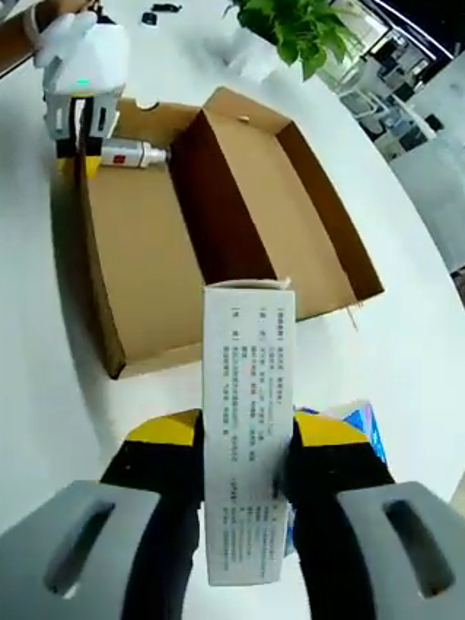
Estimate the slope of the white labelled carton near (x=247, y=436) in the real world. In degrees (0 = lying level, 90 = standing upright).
17°
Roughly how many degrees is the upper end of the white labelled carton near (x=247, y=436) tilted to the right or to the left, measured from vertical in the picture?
To the right by 2°
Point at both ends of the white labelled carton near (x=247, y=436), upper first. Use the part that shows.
(x=250, y=280) and (x=241, y=587)
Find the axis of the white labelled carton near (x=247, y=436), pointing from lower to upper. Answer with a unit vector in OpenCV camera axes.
x=0.02, y=-1.00, z=0.07
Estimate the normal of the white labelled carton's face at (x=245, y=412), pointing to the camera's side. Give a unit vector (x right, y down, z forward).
x=0.06, y=-0.07, z=-1.00
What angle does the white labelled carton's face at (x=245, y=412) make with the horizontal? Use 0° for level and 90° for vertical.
30°
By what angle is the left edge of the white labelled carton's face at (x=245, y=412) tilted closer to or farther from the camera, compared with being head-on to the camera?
Closer to the camera by 6°
